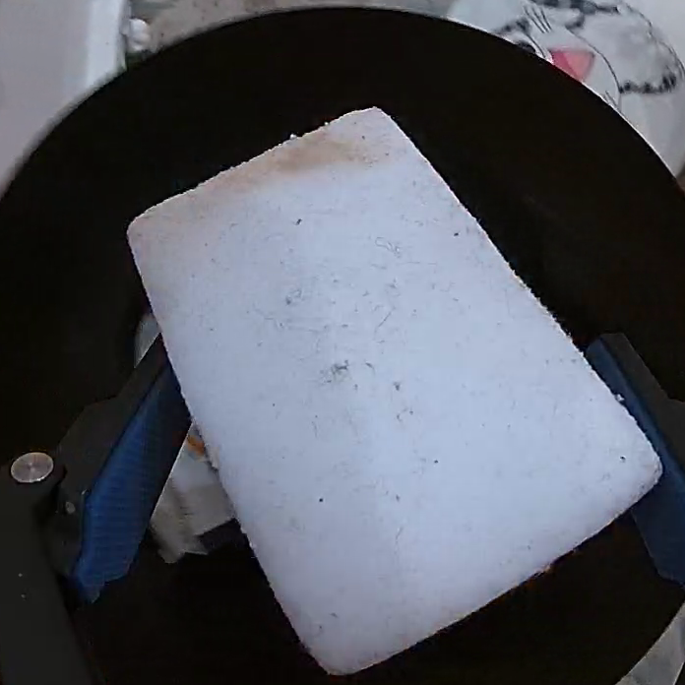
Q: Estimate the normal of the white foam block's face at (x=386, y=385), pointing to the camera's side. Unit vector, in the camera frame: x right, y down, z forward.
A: [-0.12, -0.38, -0.92]
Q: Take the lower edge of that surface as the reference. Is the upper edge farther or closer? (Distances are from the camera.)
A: farther
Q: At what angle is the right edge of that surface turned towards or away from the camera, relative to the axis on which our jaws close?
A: towards by 4°
